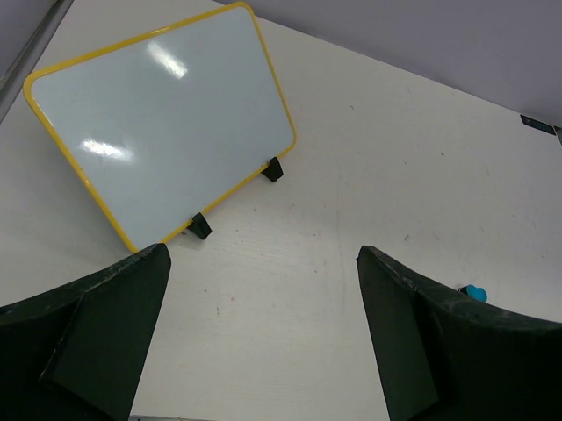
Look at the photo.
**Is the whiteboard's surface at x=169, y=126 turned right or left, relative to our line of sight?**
Right.

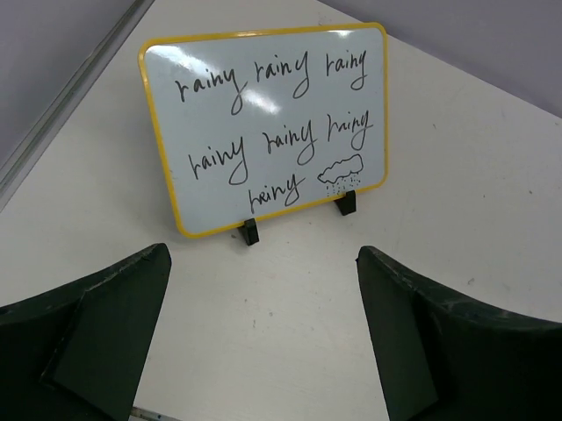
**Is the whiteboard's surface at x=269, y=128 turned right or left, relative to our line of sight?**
Right.

